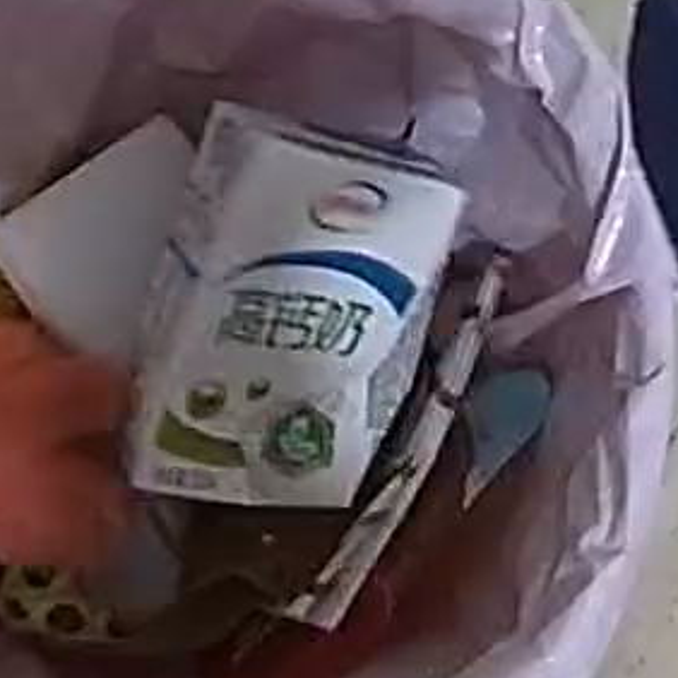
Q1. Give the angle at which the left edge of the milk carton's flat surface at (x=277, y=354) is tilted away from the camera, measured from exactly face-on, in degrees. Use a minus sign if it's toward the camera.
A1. -5

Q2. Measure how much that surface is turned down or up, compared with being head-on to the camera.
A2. down by 9 degrees

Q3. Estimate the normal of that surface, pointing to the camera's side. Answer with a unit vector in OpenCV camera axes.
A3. (0.13, 0.14, -0.98)

